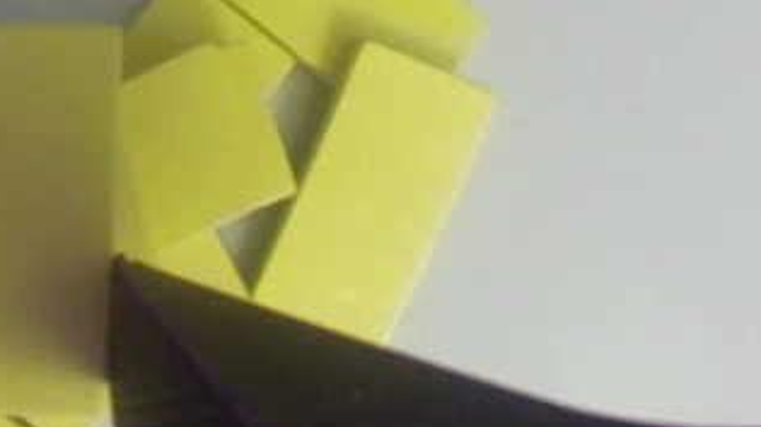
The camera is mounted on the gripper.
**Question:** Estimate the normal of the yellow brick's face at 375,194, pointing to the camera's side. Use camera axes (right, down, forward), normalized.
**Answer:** (0.30, 0.23, -0.93)

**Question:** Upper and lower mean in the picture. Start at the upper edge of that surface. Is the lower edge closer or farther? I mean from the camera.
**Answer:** farther

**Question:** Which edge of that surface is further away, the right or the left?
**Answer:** the right edge

